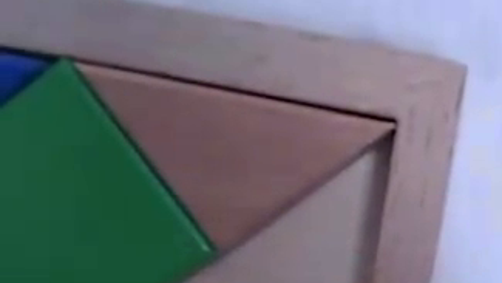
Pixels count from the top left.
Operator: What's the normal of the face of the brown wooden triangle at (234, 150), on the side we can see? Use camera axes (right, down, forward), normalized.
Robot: [-0.28, -0.05, -0.96]
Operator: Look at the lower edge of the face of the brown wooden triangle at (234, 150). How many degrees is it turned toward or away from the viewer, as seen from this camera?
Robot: toward by 2°
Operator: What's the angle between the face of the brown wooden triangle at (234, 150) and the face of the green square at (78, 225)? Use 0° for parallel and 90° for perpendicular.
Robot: 2°
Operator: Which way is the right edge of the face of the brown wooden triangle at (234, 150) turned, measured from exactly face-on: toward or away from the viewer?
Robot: toward
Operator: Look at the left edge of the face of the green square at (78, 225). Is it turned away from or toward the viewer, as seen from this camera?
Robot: away
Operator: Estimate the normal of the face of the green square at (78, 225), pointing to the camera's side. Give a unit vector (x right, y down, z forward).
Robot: [-0.26, -0.06, -0.96]
